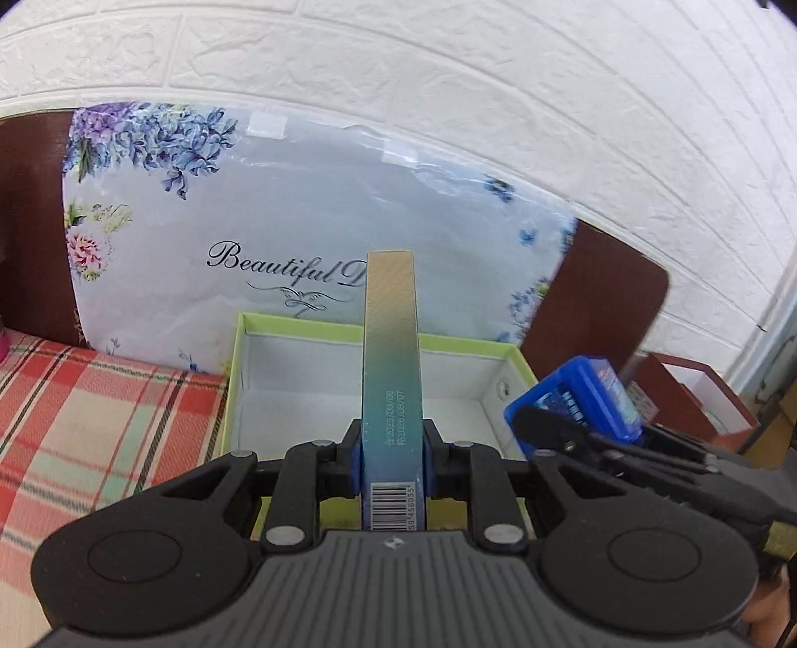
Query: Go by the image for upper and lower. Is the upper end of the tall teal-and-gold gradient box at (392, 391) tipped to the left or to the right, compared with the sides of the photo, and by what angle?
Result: 0 degrees.
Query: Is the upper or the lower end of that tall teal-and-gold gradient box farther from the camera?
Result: The upper end.
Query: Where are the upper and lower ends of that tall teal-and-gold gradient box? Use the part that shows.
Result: (392, 250) and (392, 531)
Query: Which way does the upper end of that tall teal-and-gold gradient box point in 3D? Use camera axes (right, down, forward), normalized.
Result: x=-0.01, y=-0.82, z=0.57
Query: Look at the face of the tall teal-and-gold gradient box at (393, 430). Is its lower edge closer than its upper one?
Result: Yep.
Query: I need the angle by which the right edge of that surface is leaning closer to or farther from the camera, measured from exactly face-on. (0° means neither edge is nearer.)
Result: Closer to the camera by 2 degrees.
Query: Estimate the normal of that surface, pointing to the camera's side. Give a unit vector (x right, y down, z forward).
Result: x=-0.02, y=-0.57, z=-0.82
